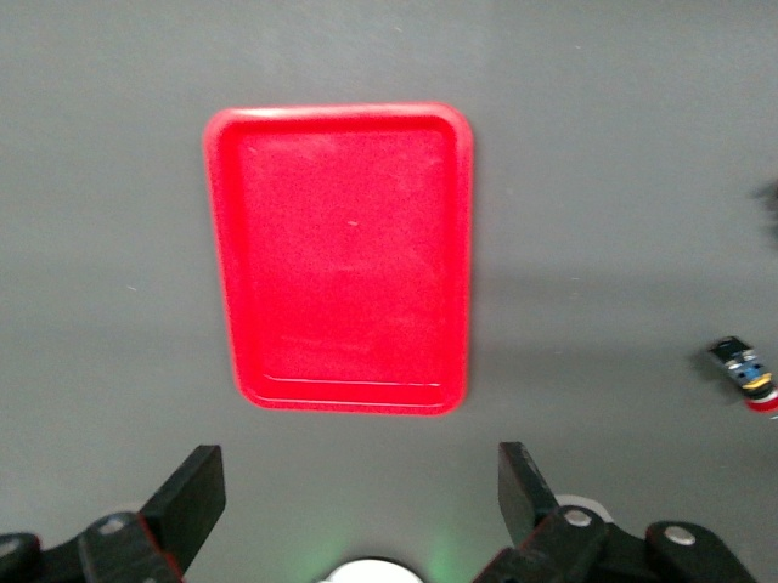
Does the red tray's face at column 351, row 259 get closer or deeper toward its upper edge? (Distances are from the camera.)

Closer

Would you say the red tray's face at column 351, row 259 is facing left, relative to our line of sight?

Yes

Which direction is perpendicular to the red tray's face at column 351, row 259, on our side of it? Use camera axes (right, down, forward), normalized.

x=-0.13, y=0.29, z=-0.95

